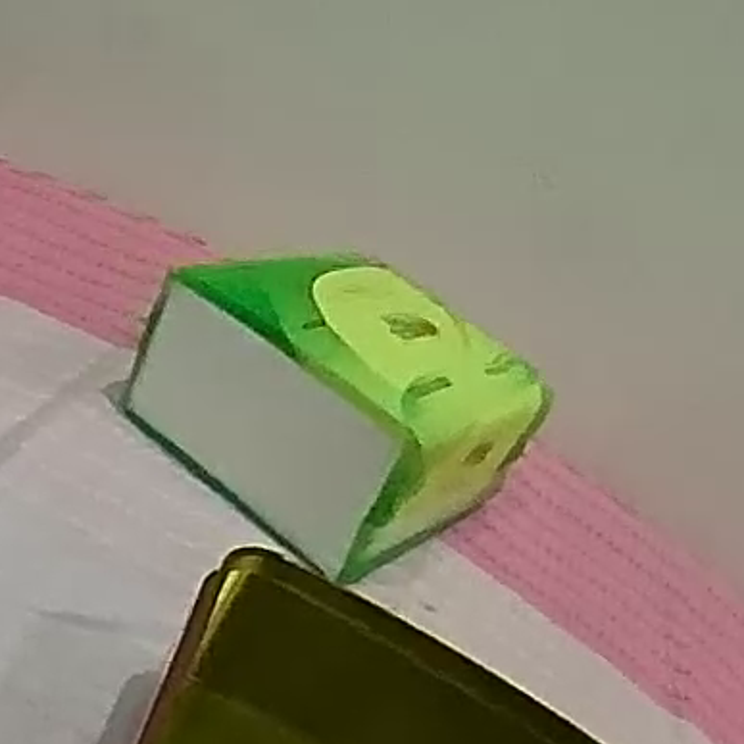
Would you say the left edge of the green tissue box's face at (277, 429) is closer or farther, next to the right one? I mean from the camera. Farther
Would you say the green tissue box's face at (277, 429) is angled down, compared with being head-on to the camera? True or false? True
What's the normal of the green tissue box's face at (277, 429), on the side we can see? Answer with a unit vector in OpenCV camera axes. (-0.42, 0.12, -0.90)
